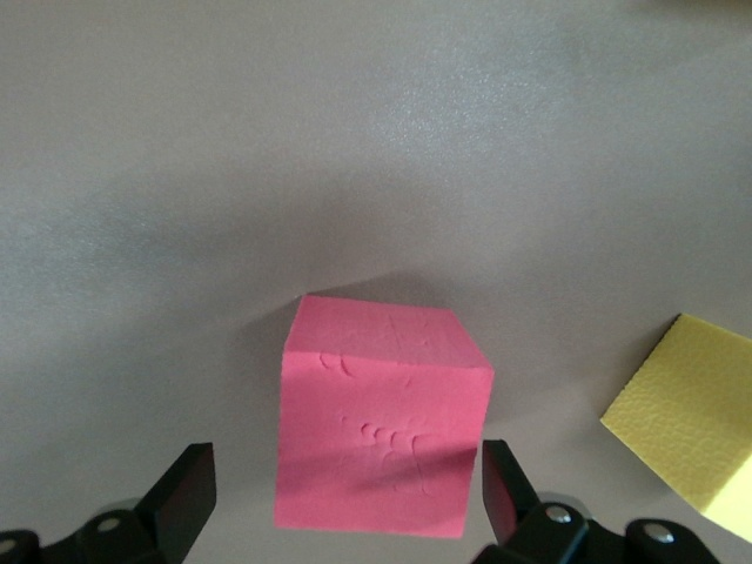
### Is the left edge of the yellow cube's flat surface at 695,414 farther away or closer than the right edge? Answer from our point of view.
farther away

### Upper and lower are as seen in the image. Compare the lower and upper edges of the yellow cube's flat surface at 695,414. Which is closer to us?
lower

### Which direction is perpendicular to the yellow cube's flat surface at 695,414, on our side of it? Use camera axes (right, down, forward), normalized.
(-0.84, -0.50, -0.22)

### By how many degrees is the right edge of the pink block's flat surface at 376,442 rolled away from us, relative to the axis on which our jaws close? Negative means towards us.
3

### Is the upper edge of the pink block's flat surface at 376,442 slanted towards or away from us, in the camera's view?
towards

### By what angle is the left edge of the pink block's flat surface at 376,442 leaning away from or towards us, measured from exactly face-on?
4° towards

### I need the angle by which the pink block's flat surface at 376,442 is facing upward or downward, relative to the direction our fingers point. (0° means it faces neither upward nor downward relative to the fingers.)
6° down

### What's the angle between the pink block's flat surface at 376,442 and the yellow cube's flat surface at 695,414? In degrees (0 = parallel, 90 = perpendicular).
86°

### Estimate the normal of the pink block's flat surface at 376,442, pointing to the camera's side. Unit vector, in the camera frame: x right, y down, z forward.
(0.06, 0.22, -0.97)

